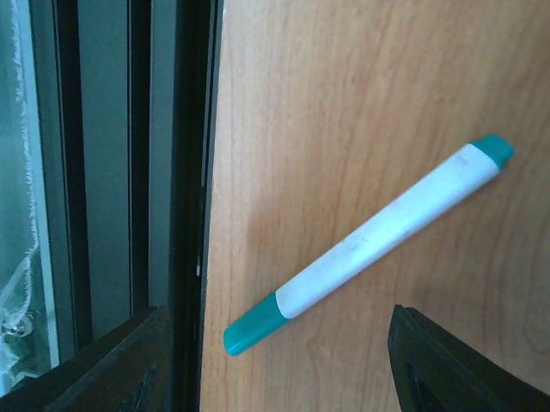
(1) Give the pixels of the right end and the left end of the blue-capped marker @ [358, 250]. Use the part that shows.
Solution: [505, 140] and [225, 347]
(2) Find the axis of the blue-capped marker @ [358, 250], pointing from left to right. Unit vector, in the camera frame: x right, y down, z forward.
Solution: [0.73, -0.63, -0.29]
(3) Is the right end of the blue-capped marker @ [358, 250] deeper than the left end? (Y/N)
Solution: N
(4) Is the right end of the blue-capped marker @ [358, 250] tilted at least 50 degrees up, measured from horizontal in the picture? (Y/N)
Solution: N
